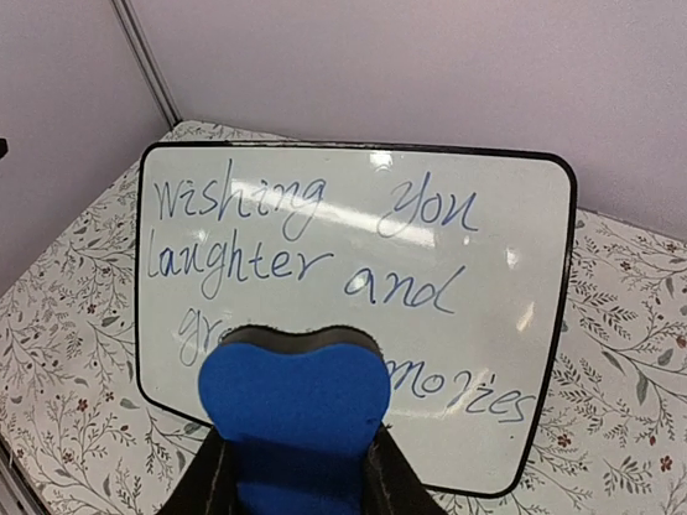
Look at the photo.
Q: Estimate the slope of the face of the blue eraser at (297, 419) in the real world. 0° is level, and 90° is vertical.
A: 48 deg
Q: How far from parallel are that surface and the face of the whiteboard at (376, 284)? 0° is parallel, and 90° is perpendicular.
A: 22 deg
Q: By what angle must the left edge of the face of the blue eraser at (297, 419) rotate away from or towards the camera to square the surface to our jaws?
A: turn it 3 deg towards the camera
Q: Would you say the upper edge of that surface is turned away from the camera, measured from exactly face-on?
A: no
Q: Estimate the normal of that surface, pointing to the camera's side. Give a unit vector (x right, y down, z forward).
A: (0.06, 0.13, -0.99)
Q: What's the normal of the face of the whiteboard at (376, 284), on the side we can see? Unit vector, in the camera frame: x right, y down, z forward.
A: (-0.31, 0.10, -0.95)
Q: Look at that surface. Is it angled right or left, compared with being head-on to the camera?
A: left
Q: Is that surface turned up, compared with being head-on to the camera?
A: no
